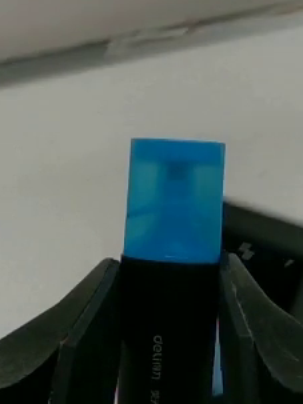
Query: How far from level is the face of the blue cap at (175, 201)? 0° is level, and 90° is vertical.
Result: 25°
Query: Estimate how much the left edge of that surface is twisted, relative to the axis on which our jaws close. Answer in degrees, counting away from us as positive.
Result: 1
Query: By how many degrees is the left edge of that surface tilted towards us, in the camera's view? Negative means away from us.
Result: -4
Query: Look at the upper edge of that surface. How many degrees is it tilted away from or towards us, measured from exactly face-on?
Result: Away by 5°
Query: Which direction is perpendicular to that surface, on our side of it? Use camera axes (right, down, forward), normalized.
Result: (-0.11, -0.10, -0.99)
